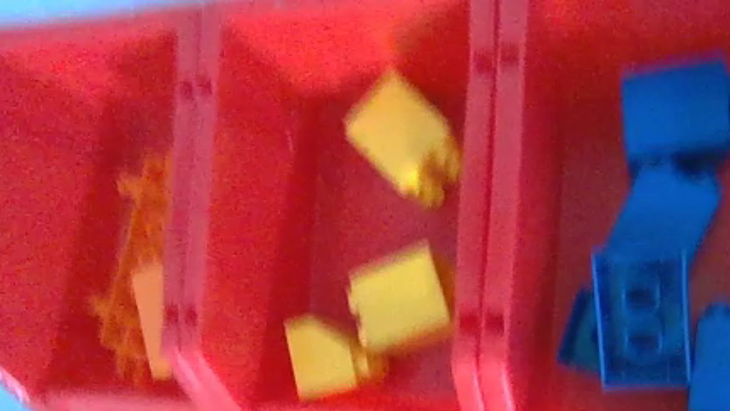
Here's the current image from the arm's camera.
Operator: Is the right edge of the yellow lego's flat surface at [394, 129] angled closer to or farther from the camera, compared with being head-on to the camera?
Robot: closer
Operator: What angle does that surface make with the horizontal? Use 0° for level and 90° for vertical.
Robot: 2°
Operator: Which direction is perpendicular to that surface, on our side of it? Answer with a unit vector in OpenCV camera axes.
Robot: [-0.41, -0.25, -0.88]
